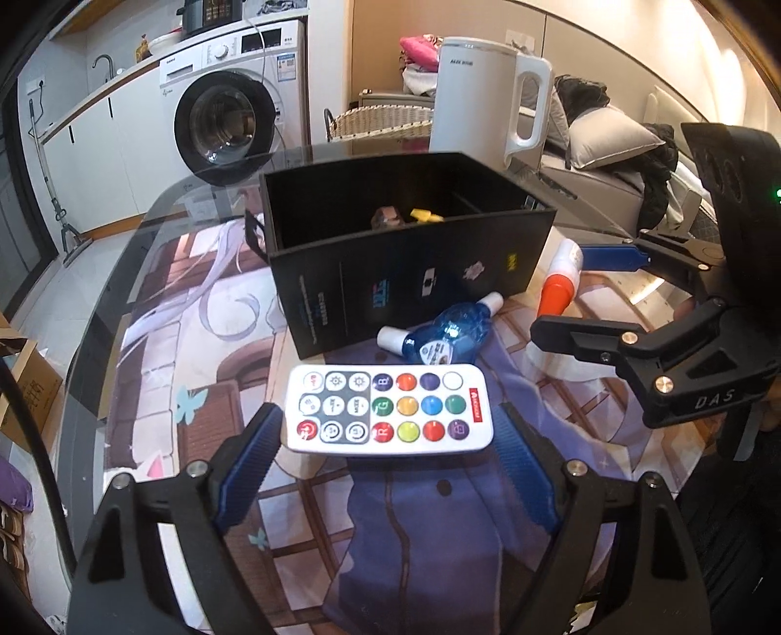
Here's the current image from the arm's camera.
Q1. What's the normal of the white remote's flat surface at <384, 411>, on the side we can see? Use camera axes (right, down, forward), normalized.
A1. x=0.02, y=-0.62, z=-0.79

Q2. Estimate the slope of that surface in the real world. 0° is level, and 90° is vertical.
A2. 6 deg

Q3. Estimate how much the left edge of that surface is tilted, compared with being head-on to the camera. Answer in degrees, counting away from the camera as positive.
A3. 0

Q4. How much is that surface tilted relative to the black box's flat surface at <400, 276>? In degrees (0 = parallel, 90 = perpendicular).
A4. 85 deg

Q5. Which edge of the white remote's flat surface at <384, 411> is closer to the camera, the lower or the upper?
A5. the lower edge

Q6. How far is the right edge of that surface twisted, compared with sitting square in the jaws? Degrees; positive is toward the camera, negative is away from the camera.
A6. 0

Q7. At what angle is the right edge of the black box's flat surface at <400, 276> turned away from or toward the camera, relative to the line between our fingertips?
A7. 23 deg away from the camera

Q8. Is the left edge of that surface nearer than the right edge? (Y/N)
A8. Y

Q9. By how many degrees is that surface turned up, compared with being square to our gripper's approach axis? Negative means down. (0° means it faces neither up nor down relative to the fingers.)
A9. -33

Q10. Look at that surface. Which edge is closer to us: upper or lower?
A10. the upper edge

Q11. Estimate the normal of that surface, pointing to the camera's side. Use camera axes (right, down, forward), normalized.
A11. x=0.39, y=0.67, z=-0.63

